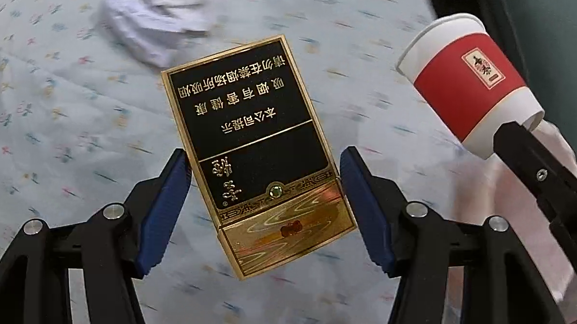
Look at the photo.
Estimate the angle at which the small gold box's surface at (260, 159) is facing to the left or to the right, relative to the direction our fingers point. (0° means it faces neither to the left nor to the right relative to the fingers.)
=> 8 deg right.
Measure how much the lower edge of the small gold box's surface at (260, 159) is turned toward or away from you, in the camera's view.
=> 2 deg away.
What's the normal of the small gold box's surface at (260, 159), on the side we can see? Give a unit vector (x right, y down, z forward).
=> (0.22, 0.04, -0.98)
